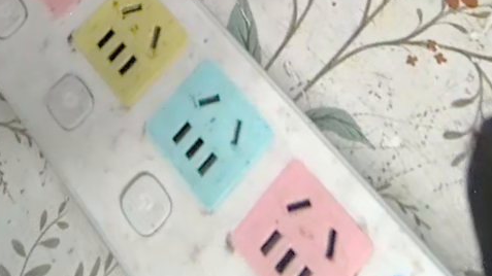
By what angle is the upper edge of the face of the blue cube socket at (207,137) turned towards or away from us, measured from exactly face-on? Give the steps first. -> Normal (right, down, forward): [-0.02, -0.06, -1.00]
Result: away by 4 degrees
